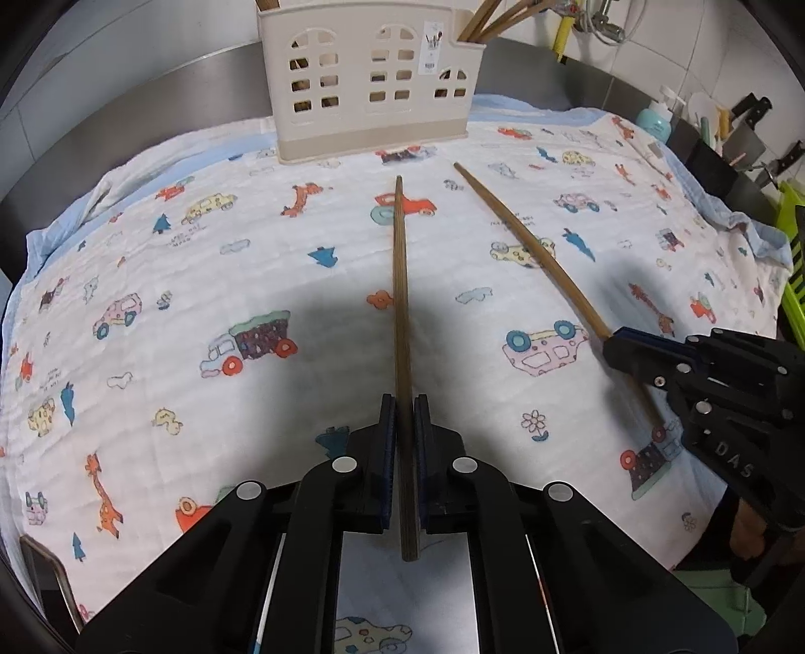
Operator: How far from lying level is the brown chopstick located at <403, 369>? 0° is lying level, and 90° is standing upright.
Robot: 0°
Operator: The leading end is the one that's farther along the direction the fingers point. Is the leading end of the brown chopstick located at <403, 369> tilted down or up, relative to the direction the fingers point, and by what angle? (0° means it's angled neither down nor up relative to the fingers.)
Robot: 44° up
